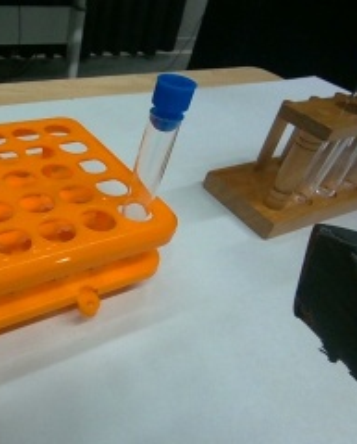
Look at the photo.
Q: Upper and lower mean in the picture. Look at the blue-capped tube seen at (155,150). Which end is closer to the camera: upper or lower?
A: upper
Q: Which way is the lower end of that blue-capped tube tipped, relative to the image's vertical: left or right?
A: left
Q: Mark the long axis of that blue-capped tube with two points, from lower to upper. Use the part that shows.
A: (132,219) and (180,75)
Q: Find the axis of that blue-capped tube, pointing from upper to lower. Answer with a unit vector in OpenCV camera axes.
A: (-0.31, 0.72, 0.63)
